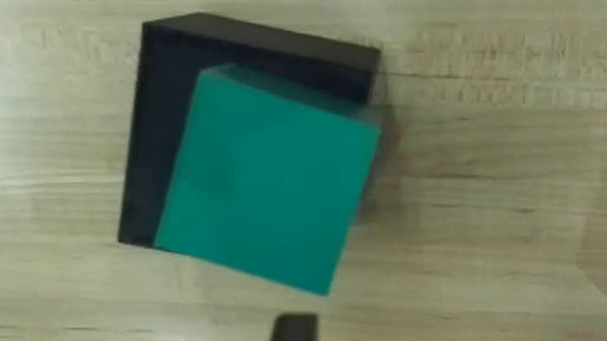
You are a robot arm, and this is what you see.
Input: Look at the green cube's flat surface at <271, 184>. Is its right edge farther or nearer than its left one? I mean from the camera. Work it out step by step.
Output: Normal (right, down, forward): x=-0.11, y=0.14, z=-0.98
Result: Nearer
